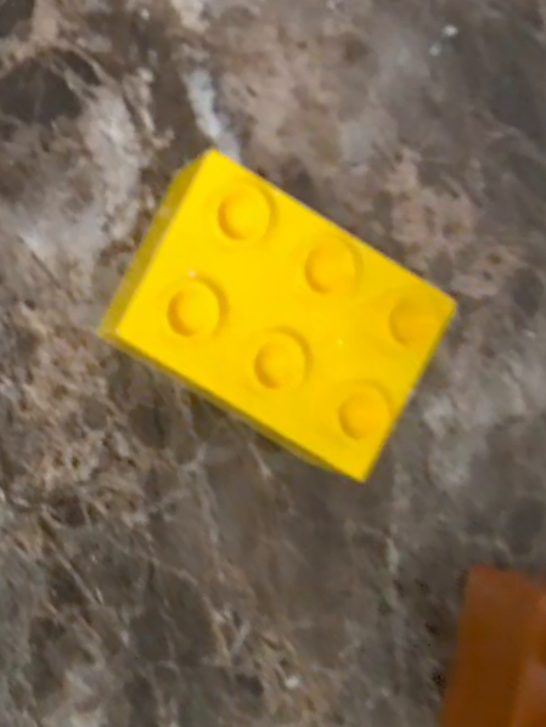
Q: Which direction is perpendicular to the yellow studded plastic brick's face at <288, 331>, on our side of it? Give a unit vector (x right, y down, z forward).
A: [0.34, 0.11, -0.94]
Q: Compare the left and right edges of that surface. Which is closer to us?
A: left
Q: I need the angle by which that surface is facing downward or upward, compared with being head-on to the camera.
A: 4 degrees down
